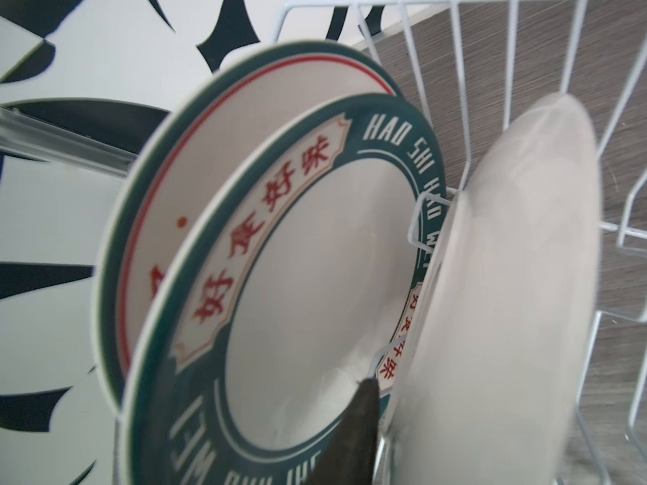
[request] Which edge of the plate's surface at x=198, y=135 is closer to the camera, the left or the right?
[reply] Left
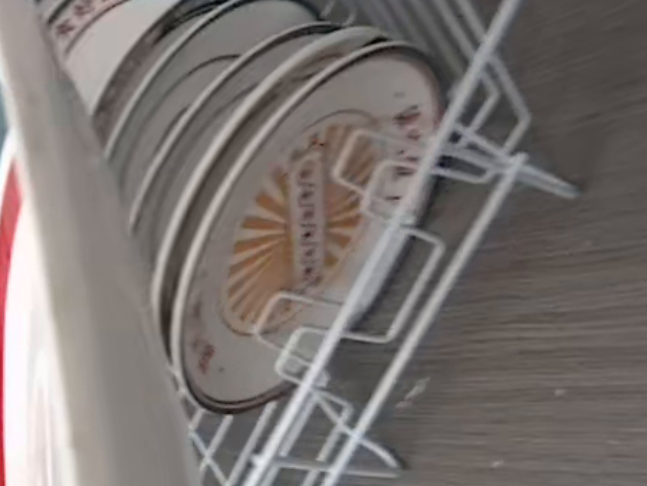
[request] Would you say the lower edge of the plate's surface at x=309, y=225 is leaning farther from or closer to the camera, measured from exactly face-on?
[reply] Farther
